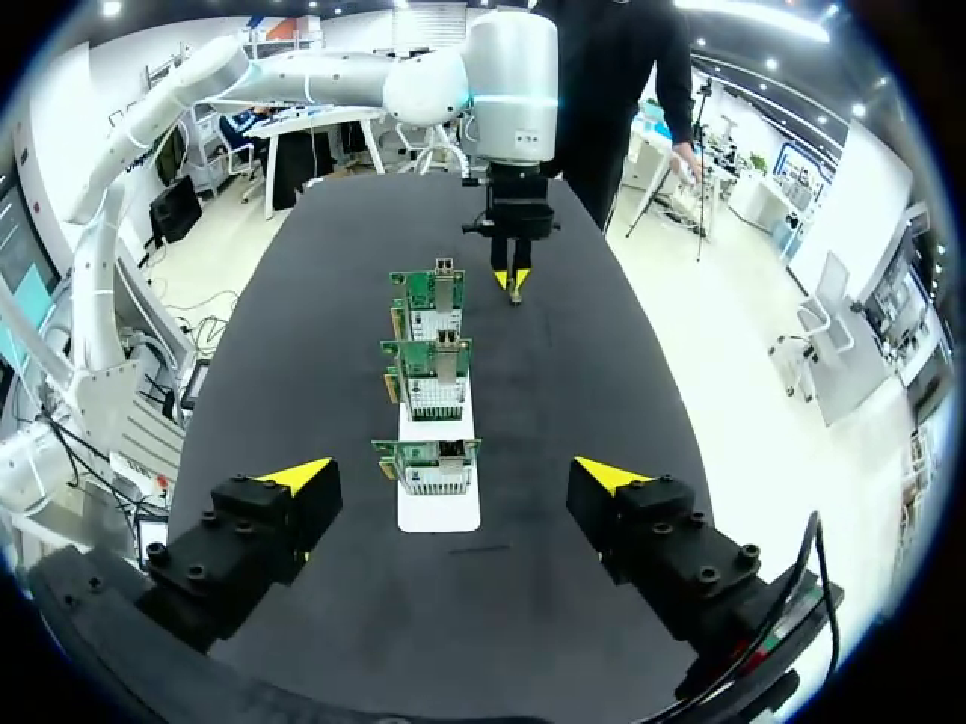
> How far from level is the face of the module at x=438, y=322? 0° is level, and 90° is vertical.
87 deg
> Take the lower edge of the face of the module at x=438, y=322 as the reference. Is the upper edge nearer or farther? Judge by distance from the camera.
nearer
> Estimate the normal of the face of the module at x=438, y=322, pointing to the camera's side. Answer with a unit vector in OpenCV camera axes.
(0.08, 0.80, -0.60)
